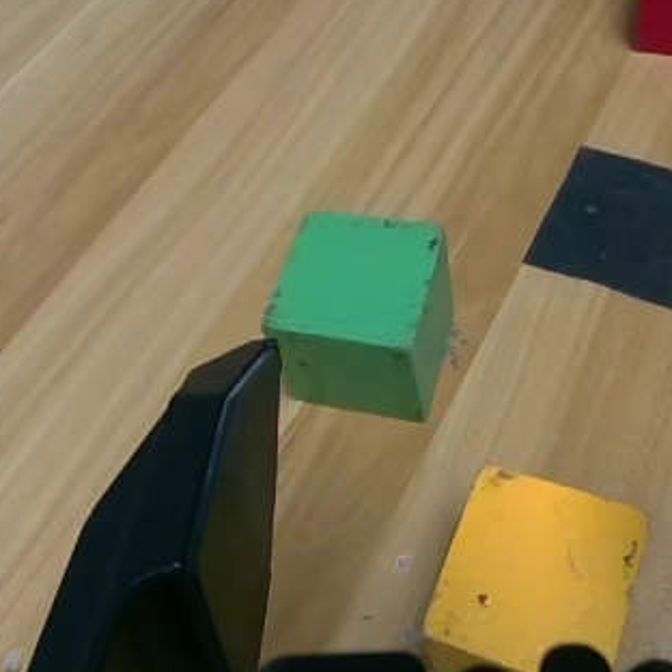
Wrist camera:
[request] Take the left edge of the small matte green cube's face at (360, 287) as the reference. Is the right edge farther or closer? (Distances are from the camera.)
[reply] closer
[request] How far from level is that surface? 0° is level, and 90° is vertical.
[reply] 2 deg
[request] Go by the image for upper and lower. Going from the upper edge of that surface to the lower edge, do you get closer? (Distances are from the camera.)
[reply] yes
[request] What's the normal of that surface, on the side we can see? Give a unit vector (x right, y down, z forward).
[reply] (-0.17, -0.50, -0.85)
